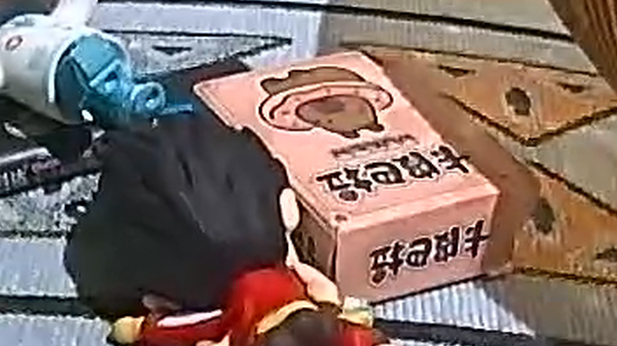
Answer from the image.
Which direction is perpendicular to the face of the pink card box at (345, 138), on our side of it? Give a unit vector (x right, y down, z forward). [0.06, -0.82, -0.56]
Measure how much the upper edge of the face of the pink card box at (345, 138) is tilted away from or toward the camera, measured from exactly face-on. Away by 58°
